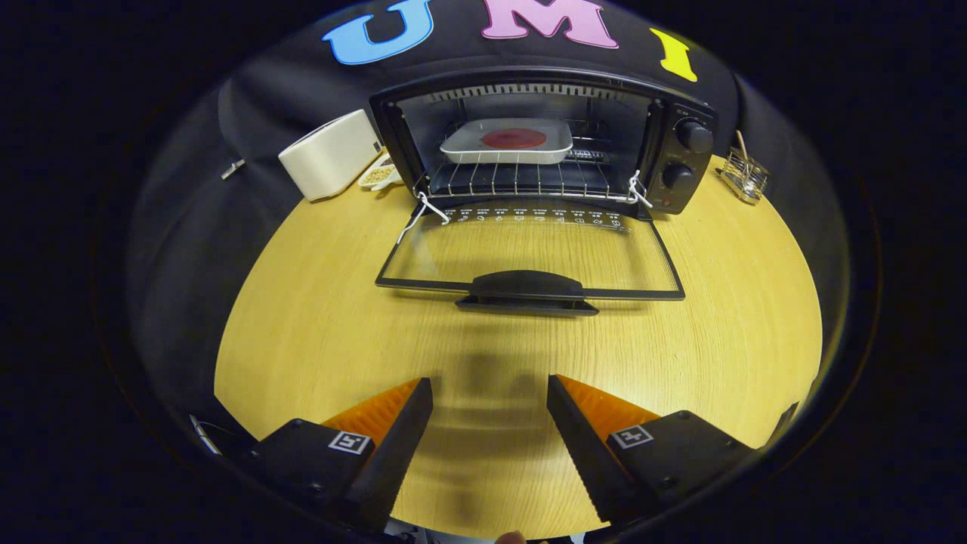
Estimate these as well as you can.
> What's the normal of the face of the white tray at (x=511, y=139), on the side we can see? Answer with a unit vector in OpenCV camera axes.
x=-0.13, y=-0.52, z=-0.85
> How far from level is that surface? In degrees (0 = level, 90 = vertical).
3°
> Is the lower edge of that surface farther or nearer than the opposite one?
nearer
